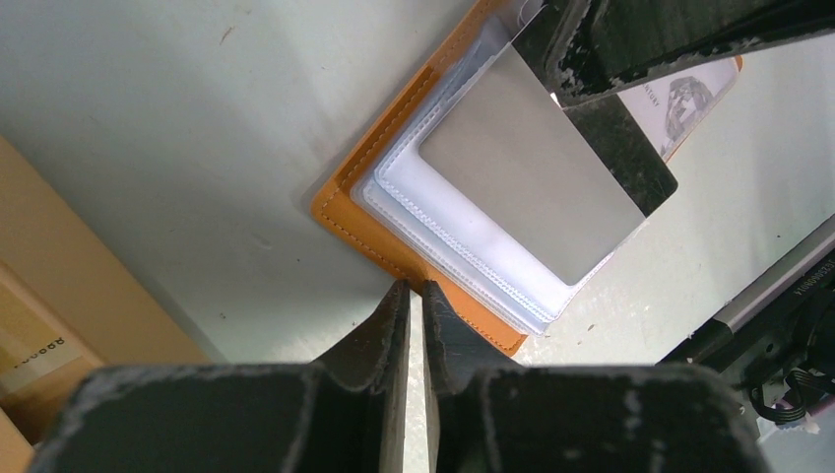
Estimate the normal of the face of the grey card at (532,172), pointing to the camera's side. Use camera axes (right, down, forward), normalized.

(0.22, 0.39, -0.90)

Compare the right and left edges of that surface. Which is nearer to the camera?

the left edge

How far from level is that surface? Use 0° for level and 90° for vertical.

10°

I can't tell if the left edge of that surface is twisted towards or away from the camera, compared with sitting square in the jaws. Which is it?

towards the camera

